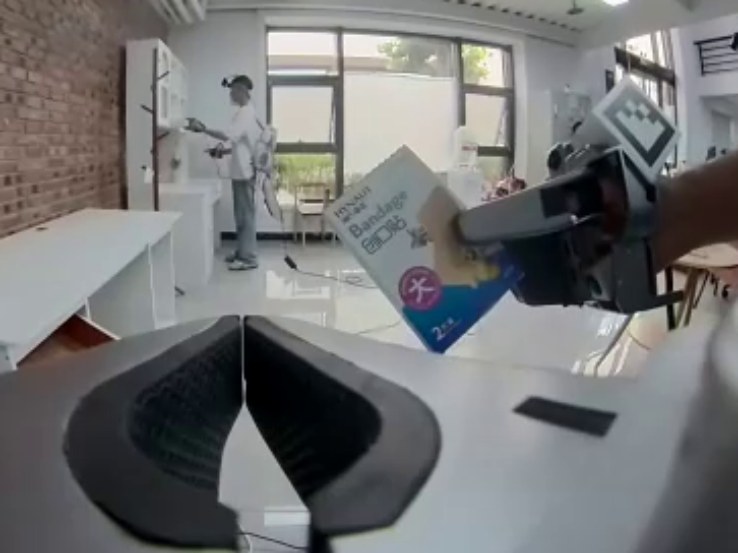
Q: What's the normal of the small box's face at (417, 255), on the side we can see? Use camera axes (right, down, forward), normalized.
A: [0.08, 0.01, -1.00]
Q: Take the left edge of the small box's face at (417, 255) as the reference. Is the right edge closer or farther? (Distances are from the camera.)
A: Farther.
